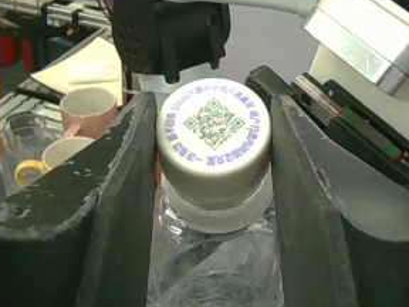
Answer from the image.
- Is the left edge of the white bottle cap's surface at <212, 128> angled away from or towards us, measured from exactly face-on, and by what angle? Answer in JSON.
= {"direction": "away", "degrees": 1}
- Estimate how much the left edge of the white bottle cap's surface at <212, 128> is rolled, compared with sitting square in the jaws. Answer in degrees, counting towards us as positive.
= 0
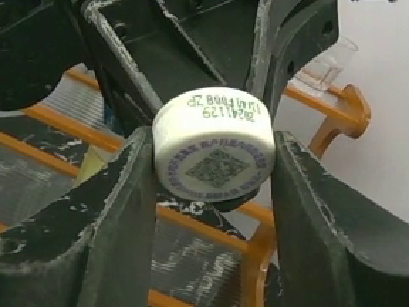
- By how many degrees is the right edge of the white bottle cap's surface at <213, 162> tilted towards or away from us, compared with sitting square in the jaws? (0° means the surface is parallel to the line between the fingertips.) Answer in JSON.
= {"direction": "away", "degrees": 4}
